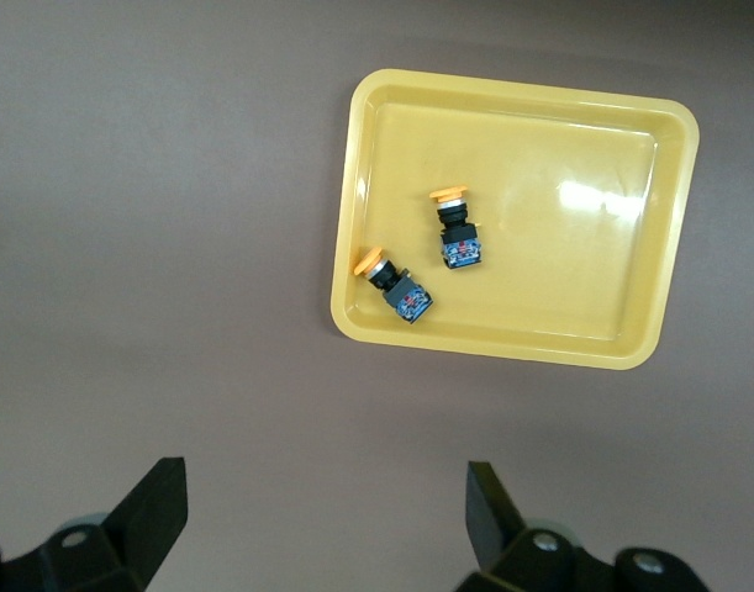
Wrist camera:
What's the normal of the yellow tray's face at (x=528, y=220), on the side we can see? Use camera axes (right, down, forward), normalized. x=0.00, y=0.14, z=-0.99
